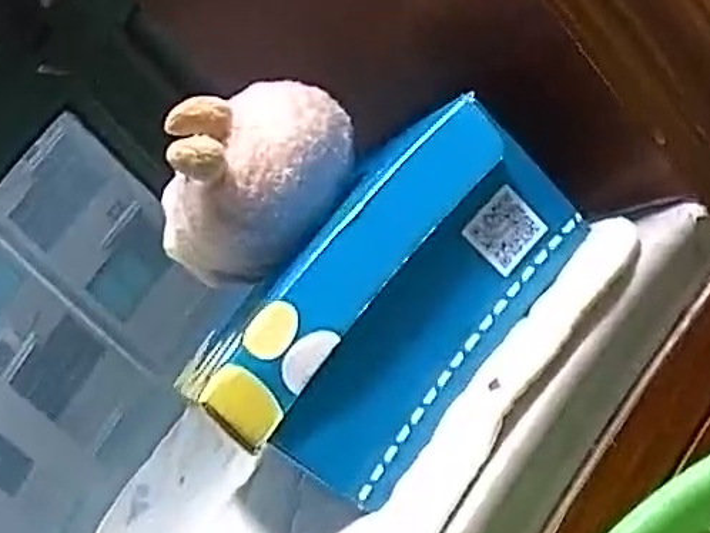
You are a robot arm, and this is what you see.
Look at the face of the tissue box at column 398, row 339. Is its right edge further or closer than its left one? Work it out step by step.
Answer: Normal (right, down, forward): (0.31, -0.04, -0.95)
Result: further
